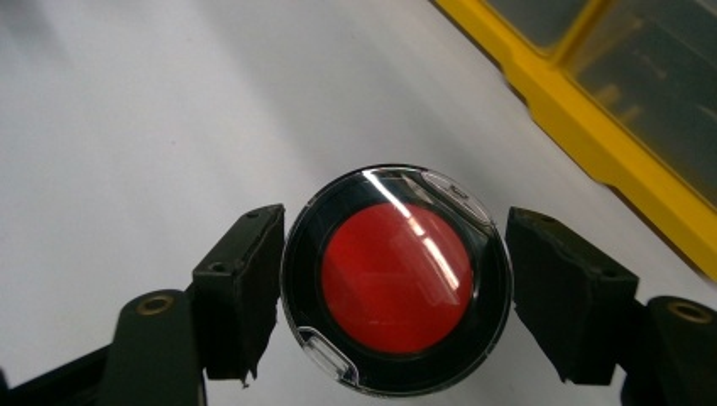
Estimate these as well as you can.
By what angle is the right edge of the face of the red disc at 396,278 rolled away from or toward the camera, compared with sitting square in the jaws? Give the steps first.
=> Normal (right, down, forward): x=-0.04, y=-0.30, z=-0.95
Line between the fingertips: x=1.00, y=0.01, z=0.01
Result: toward the camera by 3 degrees
